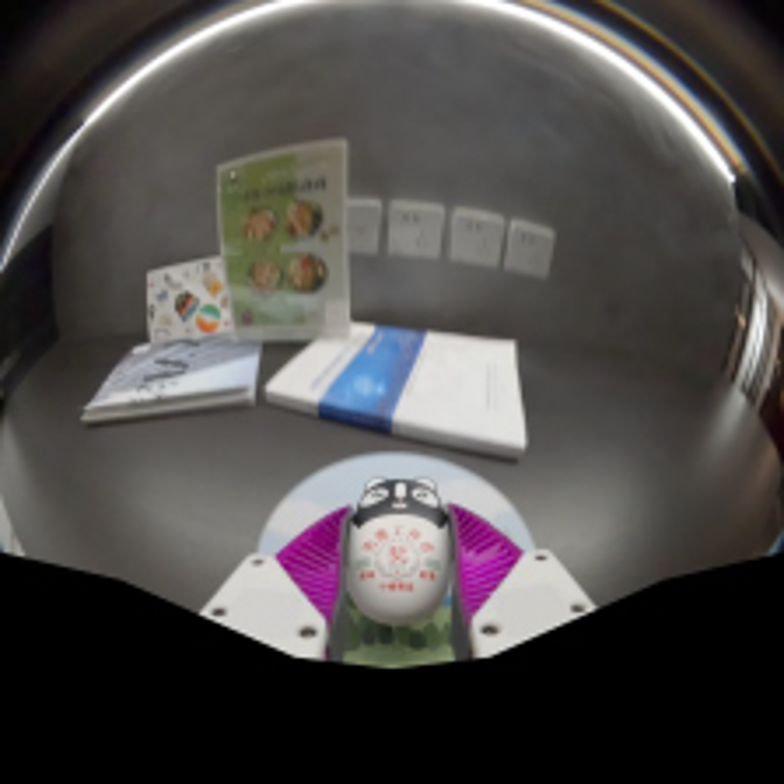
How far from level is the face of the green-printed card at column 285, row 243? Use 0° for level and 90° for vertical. 90 deg
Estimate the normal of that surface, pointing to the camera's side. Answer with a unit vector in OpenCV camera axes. x=-0.03, y=0.54, z=-0.84
